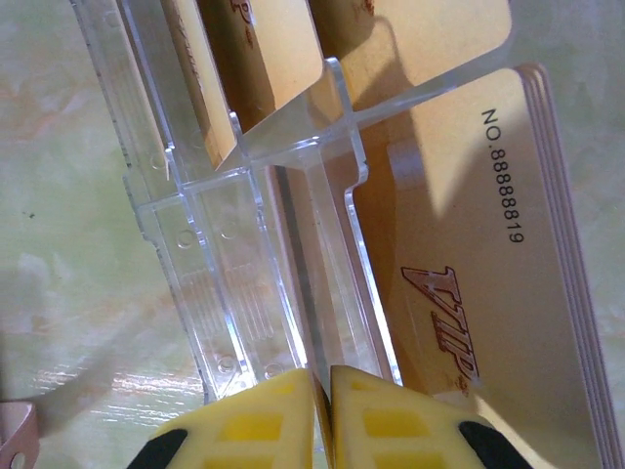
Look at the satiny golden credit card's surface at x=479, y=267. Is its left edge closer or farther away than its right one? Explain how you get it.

Normal (right, down, forward): (-0.80, 0.31, -0.52)
Result: Farther away.

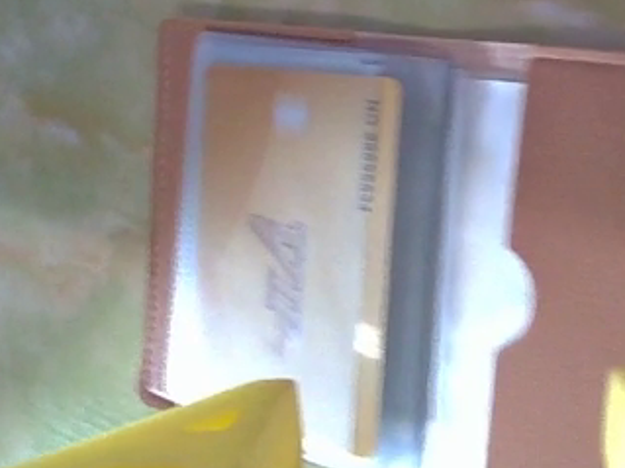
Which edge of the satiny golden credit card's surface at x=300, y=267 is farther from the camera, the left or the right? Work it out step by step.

Normal (right, down, forward): (-0.58, 0.13, -0.80)
Result: Left.

